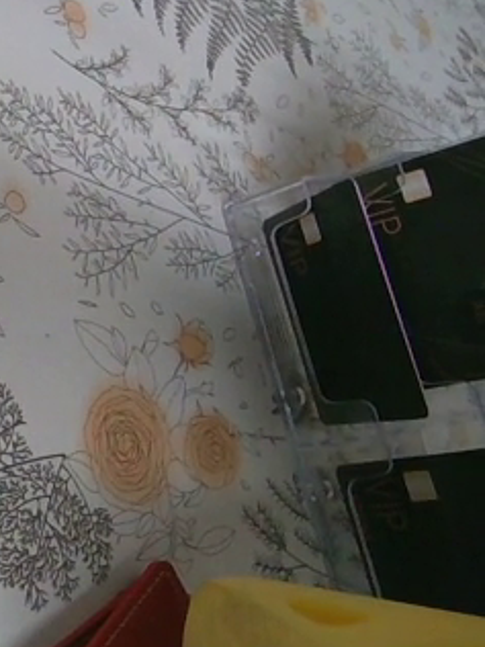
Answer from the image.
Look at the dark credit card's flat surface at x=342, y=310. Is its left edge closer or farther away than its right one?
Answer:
farther away
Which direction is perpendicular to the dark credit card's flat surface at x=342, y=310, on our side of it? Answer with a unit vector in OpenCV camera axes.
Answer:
[-0.71, 0.16, -0.69]
